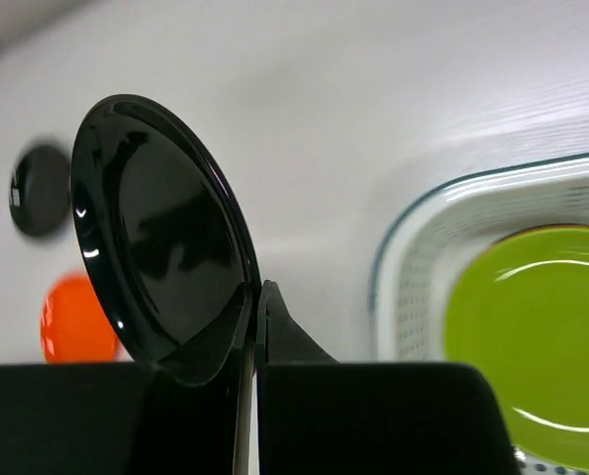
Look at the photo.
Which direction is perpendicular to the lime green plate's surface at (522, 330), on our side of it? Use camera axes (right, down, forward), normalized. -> [-0.42, -0.05, -0.91]
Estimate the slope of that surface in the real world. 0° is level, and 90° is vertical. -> 1°
